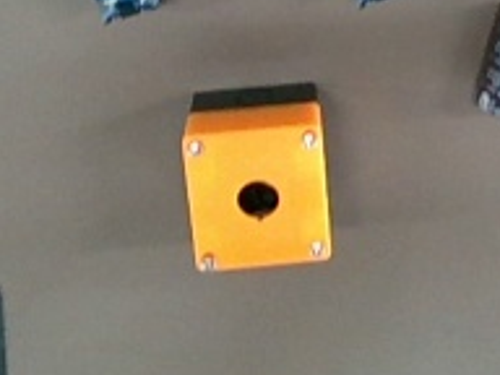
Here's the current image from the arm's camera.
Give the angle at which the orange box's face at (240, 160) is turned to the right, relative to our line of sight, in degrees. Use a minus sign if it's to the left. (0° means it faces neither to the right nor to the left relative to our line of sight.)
-2
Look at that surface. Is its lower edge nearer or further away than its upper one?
further away
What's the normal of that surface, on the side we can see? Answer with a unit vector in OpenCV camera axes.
(-0.02, 0.46, -0.89)
